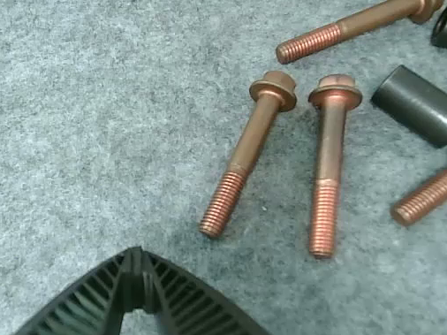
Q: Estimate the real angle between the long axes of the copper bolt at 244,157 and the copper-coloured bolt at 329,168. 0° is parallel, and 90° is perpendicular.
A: 15 deg
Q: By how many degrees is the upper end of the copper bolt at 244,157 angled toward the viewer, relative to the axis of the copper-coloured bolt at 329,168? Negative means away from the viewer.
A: -2
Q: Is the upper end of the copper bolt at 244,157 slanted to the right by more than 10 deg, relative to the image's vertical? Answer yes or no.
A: yes
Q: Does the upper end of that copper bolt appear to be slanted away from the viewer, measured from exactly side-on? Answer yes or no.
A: yes
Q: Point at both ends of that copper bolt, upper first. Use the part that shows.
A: 284,73 and 207,235
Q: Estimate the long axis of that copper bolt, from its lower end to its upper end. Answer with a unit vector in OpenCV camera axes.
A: (0.40, -0.85, 0.34)
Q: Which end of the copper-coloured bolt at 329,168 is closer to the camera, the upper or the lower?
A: the lower end
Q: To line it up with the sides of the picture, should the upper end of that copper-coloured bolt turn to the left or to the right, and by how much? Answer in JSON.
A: {"turn": "left", "degrees": 6}
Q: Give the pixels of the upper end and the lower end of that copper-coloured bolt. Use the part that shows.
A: 338,74 and 320,258
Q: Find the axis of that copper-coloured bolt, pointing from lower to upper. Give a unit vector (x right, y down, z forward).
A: (0.15, -0.93, 0.32)
